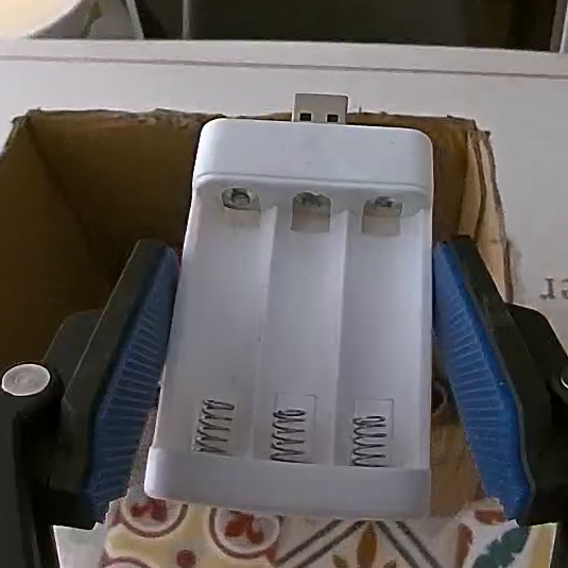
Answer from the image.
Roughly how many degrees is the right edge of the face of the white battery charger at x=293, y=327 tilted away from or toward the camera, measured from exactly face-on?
1° away
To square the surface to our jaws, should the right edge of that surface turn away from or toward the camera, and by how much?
turn it 2° toward the camera
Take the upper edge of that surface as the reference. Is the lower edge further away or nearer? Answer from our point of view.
nearer
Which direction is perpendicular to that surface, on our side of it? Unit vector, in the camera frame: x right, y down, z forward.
x=0.01, y=-0.37, z=-0.93
